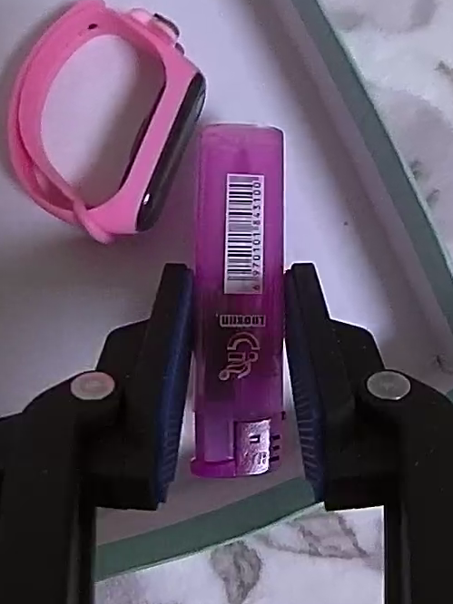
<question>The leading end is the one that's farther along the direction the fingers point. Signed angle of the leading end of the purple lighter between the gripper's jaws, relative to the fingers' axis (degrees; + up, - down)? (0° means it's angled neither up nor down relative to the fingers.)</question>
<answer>61</answer>
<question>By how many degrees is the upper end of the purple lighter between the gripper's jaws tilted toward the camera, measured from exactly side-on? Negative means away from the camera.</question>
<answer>4</answer>
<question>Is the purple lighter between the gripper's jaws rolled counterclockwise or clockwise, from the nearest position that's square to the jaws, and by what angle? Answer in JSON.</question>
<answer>{"direction": "none", "degrees": 0}</answer>
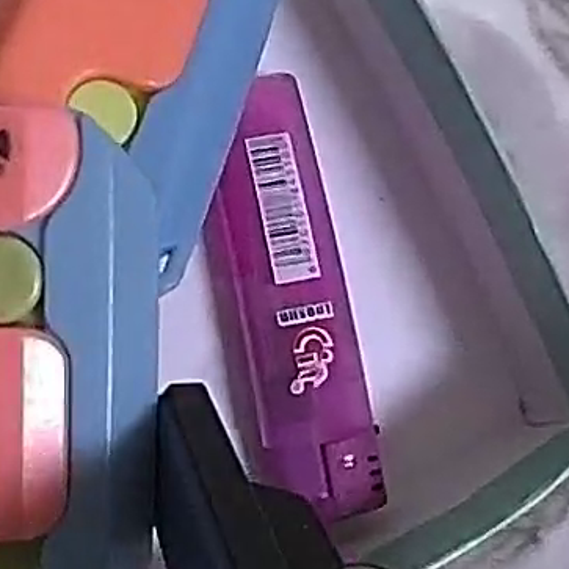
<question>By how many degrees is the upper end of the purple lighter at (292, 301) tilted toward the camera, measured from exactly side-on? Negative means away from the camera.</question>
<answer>-6</answer>
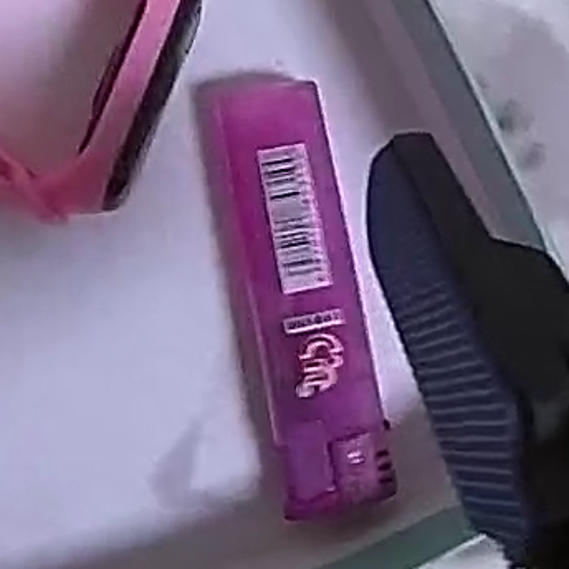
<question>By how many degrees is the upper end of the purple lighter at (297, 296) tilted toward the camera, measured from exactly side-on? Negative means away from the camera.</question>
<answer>-1</answer>
